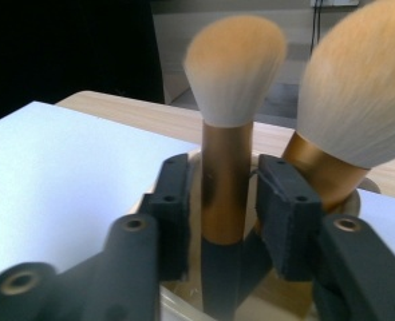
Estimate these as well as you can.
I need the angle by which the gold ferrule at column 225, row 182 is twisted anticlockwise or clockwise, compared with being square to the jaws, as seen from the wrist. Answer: Clockwise by 2 deg
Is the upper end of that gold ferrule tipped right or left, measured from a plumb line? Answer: Right
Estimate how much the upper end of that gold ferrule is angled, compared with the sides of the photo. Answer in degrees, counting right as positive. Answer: 4
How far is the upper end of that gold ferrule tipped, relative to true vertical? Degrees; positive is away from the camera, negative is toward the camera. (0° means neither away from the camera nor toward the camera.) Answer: 26
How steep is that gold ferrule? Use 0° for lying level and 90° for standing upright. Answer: 62 deg
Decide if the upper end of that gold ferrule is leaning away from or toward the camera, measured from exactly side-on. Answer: Toward
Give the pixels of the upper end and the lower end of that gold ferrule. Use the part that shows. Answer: column 230, row 122 and column 221, row 243
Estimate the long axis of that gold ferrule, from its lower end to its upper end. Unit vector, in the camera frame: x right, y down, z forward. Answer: (0.05, -0.98, -0.20)
